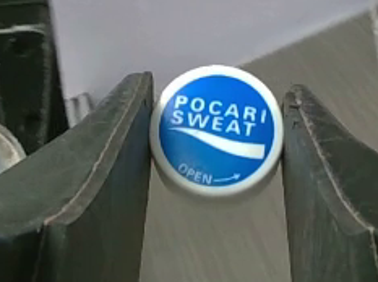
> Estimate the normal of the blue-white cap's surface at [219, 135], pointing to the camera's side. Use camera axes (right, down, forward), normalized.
[-0.03, -0.23, -0.97]
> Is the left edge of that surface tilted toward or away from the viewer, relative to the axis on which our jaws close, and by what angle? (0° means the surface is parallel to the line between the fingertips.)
toward by 1°
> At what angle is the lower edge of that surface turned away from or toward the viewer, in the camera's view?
toward by 14°
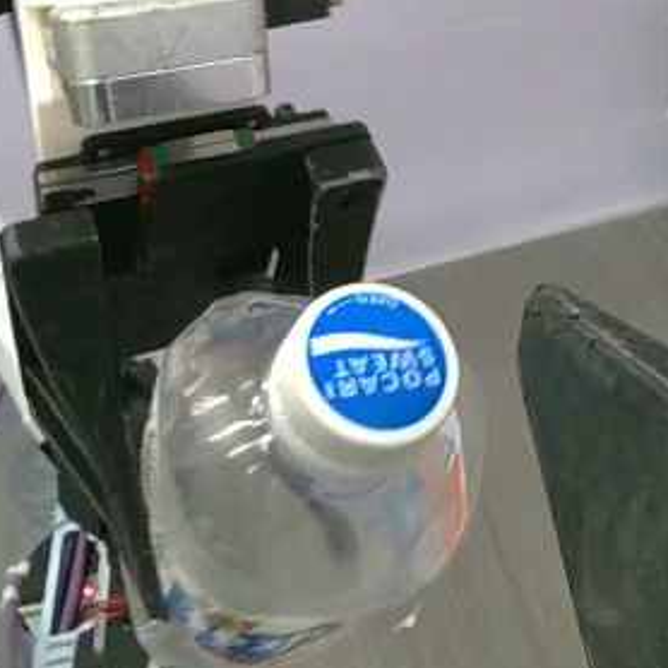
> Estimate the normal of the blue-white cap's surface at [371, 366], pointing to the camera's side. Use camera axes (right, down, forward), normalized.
[0.17, -0.34, -0.93]
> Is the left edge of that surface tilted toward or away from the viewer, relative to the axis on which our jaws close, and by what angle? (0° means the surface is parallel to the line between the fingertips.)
toward by 5°
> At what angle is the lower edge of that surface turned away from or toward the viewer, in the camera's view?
toward by 18°
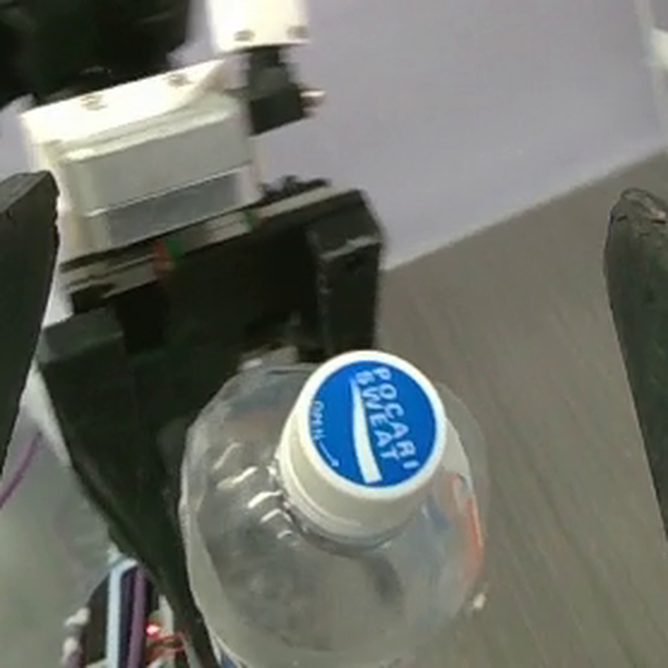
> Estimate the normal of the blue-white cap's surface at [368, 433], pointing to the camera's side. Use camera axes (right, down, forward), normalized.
[0.07, -0.39, -0.92]
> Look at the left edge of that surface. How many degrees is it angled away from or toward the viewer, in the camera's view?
toward by 6°
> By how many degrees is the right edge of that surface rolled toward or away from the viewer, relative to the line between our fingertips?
away by 4°
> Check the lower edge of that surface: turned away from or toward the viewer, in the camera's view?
toward
